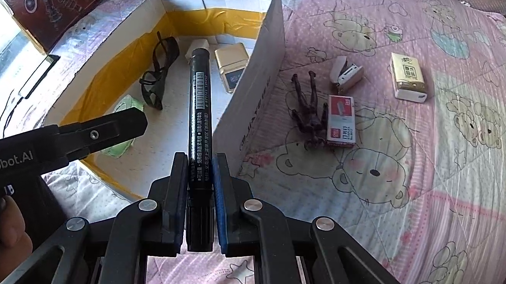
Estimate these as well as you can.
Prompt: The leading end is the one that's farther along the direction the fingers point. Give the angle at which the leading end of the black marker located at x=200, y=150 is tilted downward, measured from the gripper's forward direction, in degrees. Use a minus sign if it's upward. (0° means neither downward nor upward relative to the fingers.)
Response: -41

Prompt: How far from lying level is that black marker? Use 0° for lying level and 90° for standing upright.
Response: 4 deg

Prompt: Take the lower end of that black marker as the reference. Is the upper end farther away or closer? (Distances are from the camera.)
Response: farther away

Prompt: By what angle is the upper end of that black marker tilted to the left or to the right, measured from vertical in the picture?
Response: 0 deg

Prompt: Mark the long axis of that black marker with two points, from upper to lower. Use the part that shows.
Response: x=200, y=48 and x=199, y=251

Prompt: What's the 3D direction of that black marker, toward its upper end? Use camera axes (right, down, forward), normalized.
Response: x=-0.10, y=-0.91, z=0.39

